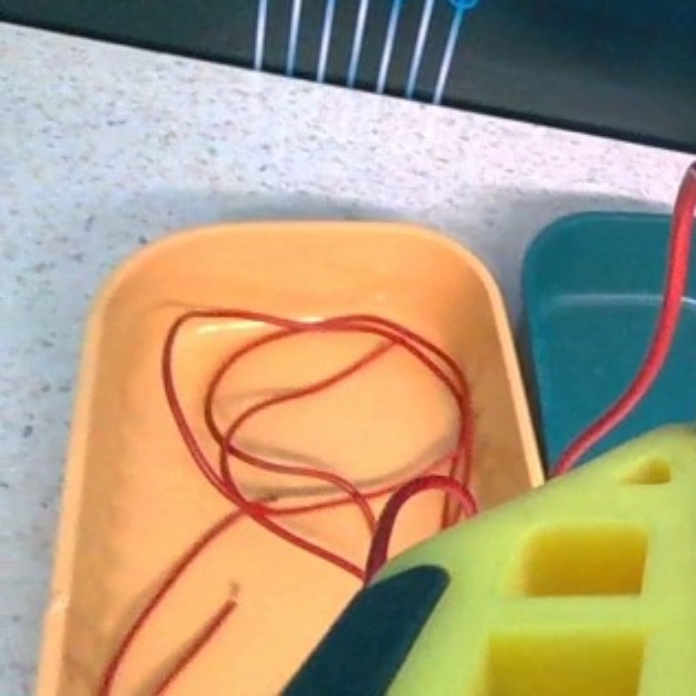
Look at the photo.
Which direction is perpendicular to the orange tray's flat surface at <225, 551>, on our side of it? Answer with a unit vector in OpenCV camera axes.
(0.11, -0.52, -0.85)
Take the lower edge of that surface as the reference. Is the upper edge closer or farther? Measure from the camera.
farther
